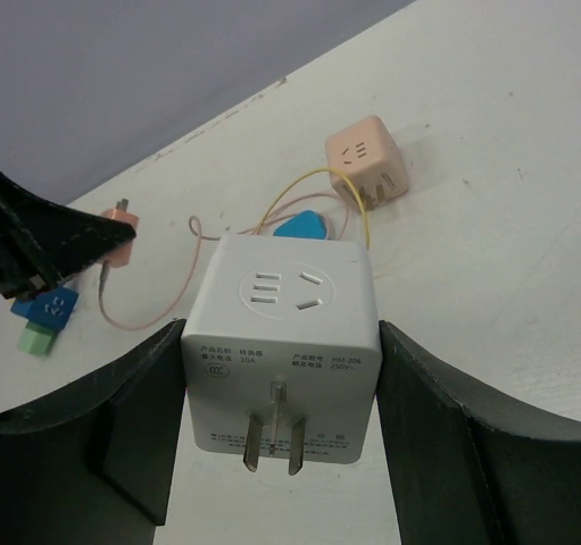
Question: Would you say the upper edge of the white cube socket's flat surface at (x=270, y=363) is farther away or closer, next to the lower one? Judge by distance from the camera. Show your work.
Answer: Normal (right, down, forward): [-0.07, 0.58, -0.81]
Result: Closer.

